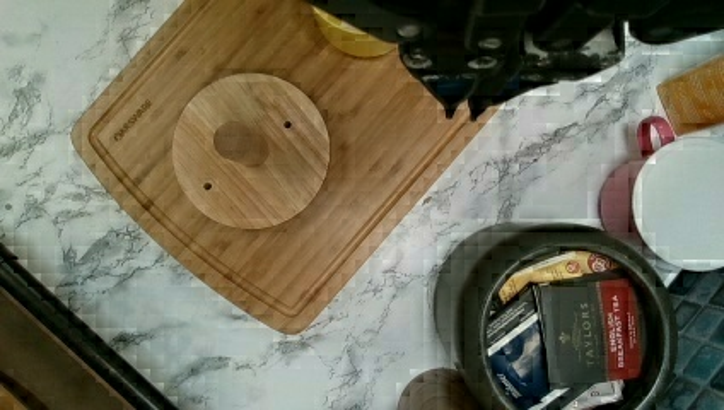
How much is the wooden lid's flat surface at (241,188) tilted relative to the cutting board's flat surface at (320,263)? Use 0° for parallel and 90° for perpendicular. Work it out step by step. Normal (right, down, forward): x=-0.01, y=-0.02, z=-1.00
Other normal: x=-0.01, y=-0.03, z=-1.00
Result: 1 degree
